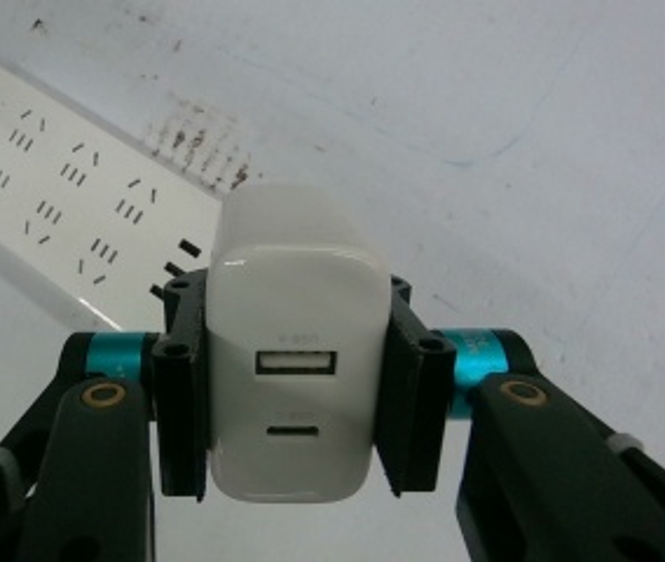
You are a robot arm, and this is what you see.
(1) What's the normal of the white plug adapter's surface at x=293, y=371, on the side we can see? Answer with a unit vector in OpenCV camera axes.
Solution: (0.20, 0.33, -0.92)
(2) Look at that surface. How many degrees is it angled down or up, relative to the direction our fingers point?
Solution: down by 2 degrees
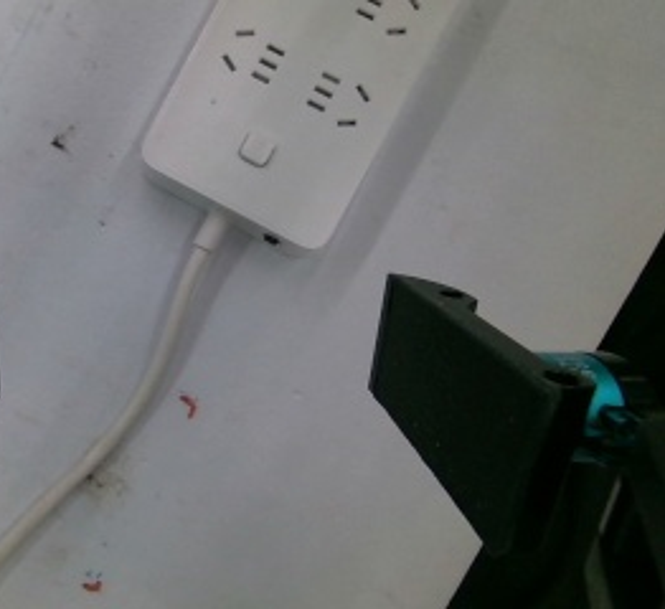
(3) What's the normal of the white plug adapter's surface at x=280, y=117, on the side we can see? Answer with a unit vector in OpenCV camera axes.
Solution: (0.28, -0.01, -0.96)
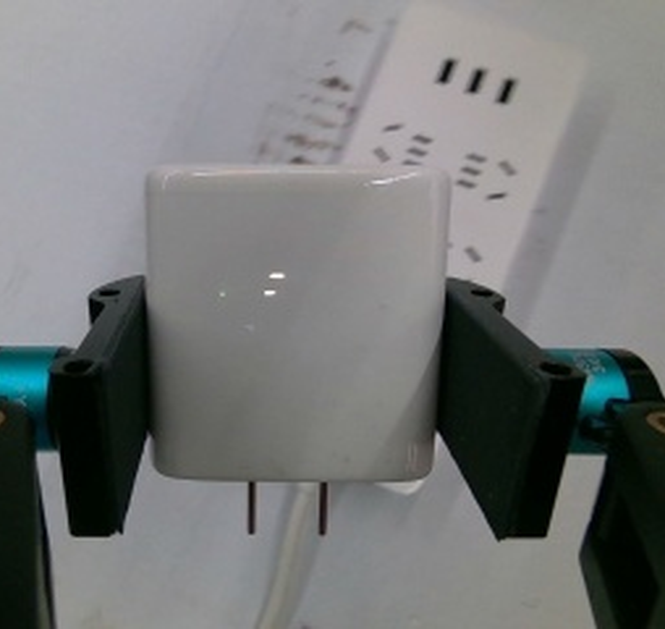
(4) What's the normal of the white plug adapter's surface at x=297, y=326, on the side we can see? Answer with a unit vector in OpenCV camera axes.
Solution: (0.10, 0.17, -0.98)
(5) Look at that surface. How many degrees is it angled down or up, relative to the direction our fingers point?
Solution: up by 8 degrees
